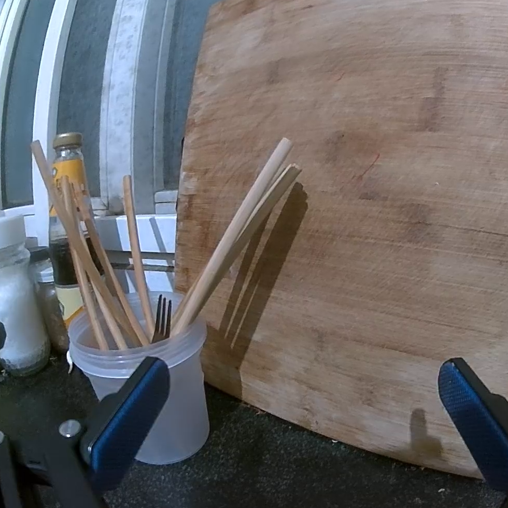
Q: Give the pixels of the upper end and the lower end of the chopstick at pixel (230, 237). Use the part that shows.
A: (290, 140) and (176, 337)
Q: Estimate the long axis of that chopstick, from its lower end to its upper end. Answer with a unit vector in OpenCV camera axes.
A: (0.51, -0.85, -0.16)
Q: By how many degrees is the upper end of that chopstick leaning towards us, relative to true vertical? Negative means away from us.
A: -1
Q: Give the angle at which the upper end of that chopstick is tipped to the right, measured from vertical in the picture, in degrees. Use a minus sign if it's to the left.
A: 30
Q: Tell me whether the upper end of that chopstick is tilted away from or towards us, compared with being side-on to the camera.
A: towards
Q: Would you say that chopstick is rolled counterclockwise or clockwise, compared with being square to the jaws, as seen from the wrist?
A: CW
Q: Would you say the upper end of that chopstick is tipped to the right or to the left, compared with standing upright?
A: right
